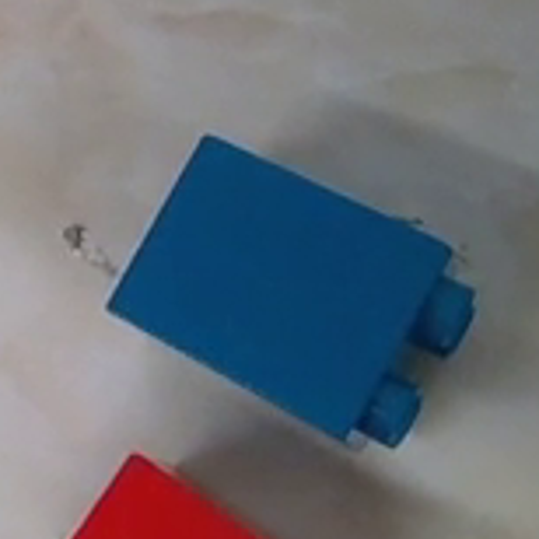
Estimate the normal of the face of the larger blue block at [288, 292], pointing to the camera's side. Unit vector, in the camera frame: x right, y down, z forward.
(-0.11, -0.18, -0.98)

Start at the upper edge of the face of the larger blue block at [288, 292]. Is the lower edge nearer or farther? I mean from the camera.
Nearer

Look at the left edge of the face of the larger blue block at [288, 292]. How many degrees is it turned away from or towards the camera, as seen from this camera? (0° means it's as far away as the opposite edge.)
6° away

